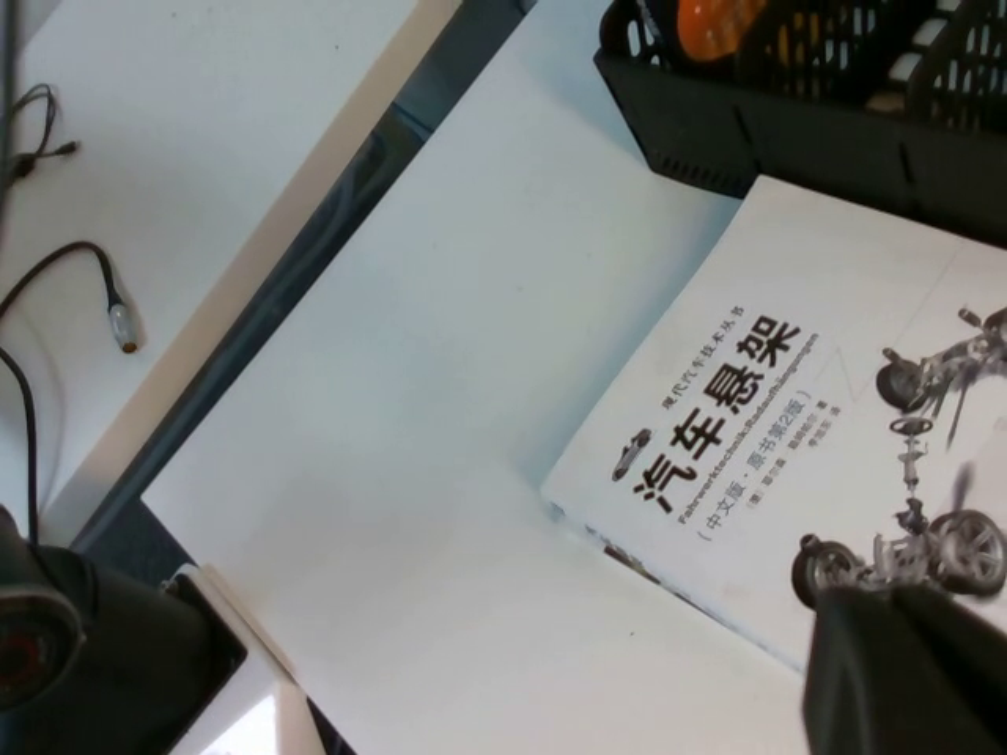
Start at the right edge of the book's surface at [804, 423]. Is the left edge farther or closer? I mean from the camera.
Farther.

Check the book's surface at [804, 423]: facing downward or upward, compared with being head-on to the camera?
Up.

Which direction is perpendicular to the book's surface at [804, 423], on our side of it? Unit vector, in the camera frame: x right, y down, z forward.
(-0.48, -0.47, -0.74)

